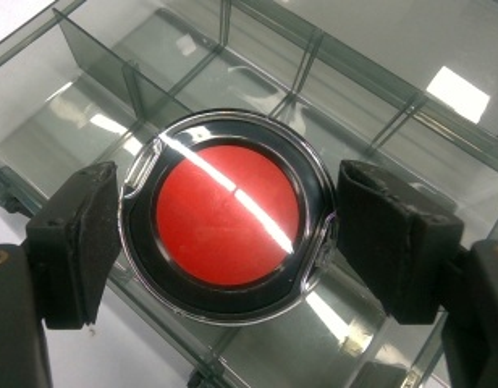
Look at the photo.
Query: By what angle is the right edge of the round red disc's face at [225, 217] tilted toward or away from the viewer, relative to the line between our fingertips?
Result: Toward by 4°
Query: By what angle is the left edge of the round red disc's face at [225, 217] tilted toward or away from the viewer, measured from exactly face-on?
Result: 0°
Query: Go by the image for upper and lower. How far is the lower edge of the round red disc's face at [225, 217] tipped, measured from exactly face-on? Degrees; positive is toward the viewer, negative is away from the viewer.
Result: 9
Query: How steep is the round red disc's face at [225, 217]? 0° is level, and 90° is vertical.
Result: 9°
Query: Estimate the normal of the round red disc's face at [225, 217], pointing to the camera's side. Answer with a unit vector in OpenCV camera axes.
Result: (0.06, -0.22, -0.97)
